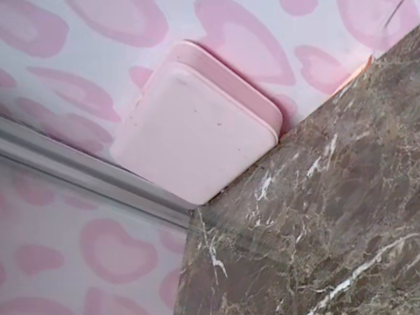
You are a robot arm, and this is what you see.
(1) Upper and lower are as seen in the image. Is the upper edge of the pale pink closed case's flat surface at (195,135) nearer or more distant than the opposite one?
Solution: nearer
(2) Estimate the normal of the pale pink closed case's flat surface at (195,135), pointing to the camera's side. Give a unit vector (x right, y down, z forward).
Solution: (-0.29, 0.81, -0.50)
